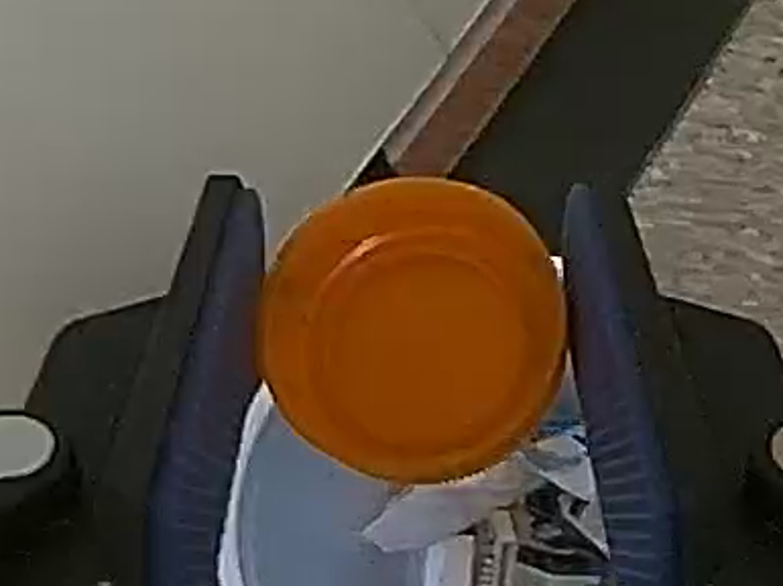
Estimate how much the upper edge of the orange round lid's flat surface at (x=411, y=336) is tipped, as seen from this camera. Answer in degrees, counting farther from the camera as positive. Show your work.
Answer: Normal (right, down, forward): (0.05, 0.06, -1.00)
Result: -5
